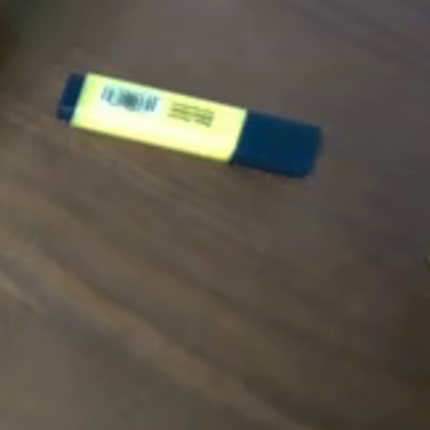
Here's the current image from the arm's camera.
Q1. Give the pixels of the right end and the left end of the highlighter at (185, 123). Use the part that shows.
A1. (318, 156) and (63, 92)

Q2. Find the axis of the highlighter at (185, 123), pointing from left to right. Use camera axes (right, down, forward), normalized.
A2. x=0.93, y=0.33, z=0.18

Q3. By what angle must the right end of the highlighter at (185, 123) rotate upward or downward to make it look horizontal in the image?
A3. Turn it upward by 14°

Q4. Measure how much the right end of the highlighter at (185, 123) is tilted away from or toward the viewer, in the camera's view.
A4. Away from the viewer by 7°

